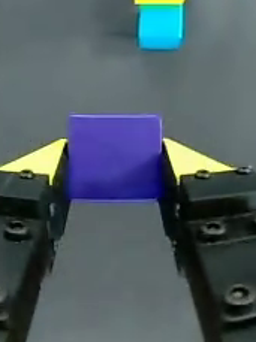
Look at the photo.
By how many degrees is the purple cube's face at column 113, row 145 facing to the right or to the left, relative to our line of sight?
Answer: 0°
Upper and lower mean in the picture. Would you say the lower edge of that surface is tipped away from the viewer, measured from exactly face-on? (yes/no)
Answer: no
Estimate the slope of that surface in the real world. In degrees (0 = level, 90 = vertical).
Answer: 18°
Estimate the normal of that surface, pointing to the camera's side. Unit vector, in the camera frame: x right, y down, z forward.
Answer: [0.04, -0.17, -0.98]
